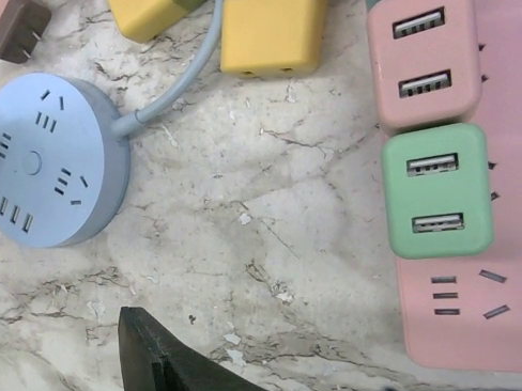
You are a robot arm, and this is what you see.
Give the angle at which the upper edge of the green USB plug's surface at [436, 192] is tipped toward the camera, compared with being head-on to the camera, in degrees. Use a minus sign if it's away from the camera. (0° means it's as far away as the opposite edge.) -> 1
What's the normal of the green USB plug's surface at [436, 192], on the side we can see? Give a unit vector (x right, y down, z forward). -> [-0.25, 0.02, -0.97]
